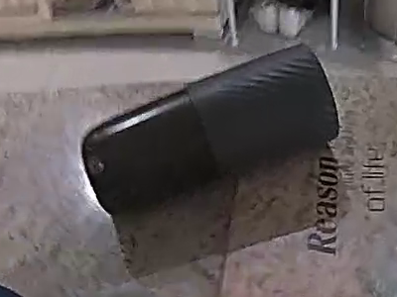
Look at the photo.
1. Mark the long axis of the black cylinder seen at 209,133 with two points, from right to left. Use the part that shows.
331,90 and 89,181
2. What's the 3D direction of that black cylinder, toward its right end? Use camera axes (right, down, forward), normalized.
[0.94, -0.34, -0.01]
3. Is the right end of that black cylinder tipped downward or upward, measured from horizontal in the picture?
up
